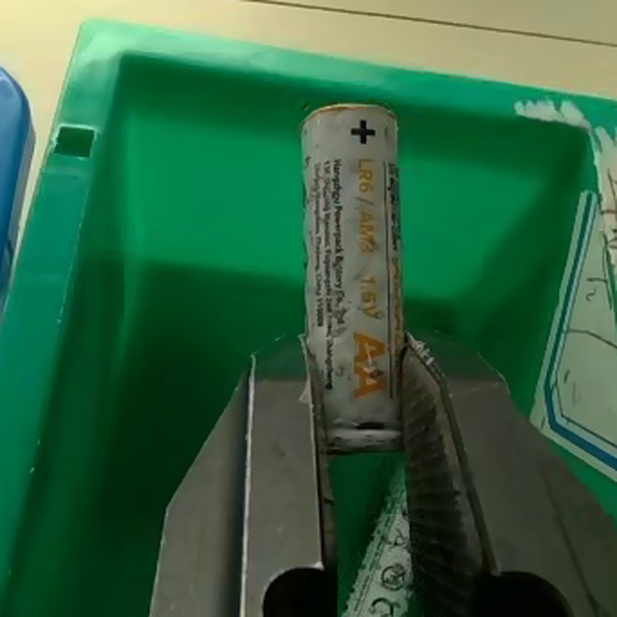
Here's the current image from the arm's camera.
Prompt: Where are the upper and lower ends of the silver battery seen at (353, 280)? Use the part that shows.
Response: (350, 105) and (355, 452)

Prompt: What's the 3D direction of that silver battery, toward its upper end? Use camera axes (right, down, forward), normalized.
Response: [0.01, -0.95, 0.30]

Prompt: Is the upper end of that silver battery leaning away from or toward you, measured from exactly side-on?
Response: Away from me.

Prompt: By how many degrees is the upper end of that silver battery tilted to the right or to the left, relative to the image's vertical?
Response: 1 degree to the left.

